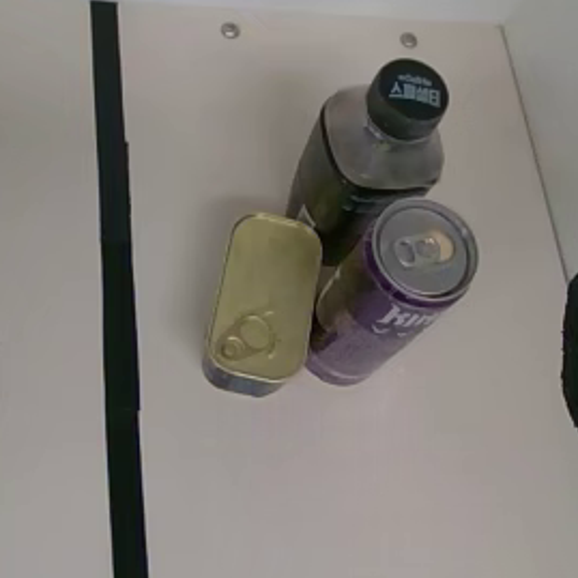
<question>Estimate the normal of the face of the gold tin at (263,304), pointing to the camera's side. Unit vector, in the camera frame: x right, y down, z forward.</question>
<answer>x=0.19, y=-0.33, z=-0.93</answer>
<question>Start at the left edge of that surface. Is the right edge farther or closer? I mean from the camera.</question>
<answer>Farther</answer>
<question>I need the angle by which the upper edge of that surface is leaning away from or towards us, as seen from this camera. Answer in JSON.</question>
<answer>{"direction": "away", "degrees": 18}</answer>
